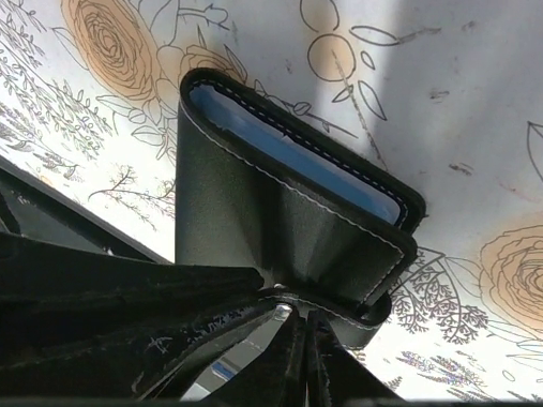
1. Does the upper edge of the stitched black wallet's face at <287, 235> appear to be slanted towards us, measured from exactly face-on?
Yes.
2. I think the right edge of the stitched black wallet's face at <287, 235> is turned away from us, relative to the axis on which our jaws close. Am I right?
No.
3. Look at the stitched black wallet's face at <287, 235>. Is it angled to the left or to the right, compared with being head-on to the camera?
To the left.
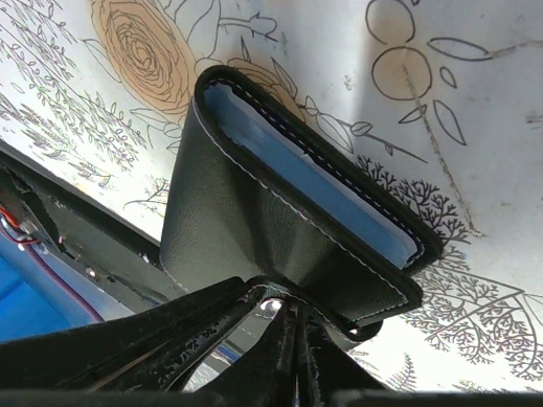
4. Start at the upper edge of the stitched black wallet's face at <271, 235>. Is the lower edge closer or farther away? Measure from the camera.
Farther away.
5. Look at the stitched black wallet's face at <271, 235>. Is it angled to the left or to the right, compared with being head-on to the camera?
To the left.
